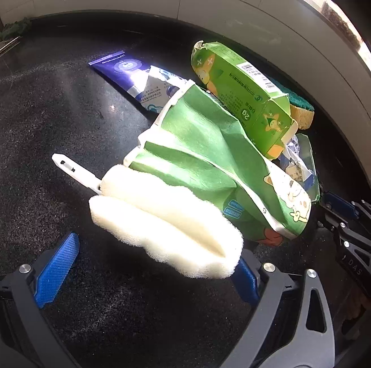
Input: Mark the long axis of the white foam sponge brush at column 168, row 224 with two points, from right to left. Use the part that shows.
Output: column 238, row 262 and column 100, row 182
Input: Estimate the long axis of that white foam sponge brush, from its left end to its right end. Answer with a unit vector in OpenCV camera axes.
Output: [0.88, 0.46, -0.09]
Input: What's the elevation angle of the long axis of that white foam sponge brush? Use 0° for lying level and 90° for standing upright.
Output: 9°.
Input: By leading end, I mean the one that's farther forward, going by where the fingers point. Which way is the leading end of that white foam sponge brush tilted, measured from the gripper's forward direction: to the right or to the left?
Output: Left.
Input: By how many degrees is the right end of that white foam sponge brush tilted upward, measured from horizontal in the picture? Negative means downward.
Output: -30
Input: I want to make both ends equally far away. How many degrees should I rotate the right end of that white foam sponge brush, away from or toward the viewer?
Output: Turn it 4° away from the viewer.
